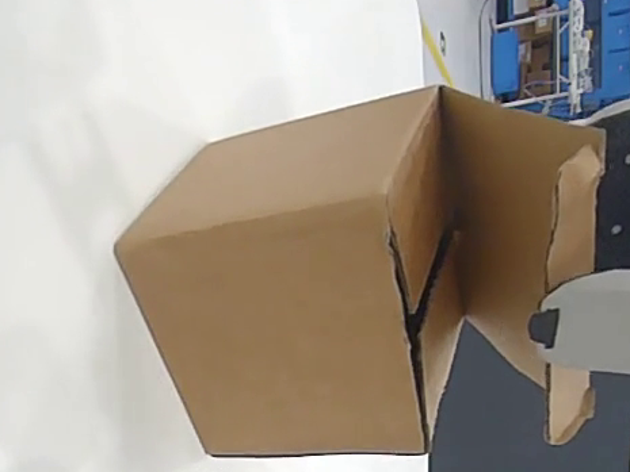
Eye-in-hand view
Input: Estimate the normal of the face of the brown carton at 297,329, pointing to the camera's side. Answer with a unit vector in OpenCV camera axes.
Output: [-0.24, 0.40, -0.89]
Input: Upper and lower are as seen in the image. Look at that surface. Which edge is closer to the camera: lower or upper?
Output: Upper.
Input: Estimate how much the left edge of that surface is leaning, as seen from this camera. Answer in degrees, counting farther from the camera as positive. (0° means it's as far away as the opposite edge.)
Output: 17
